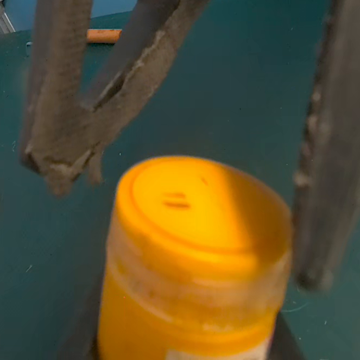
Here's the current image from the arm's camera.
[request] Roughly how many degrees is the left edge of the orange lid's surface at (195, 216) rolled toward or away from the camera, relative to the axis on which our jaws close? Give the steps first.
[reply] Normal (right, down, forward): [0.13, -0.75, -0.65]
Line between the fingertips: [1.00, -0.01, 0.02]
Result: toward by 7°
